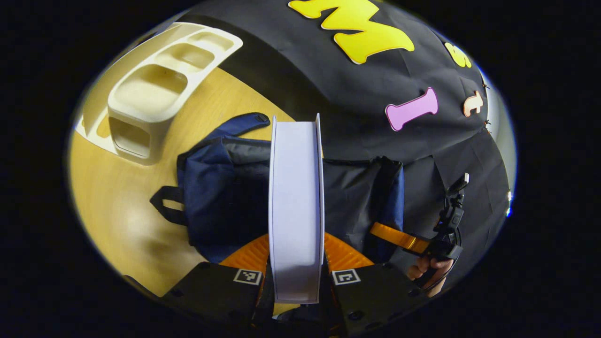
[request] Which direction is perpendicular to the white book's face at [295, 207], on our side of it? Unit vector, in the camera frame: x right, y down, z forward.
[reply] x=0.02, y=-0.27, z=-0.96
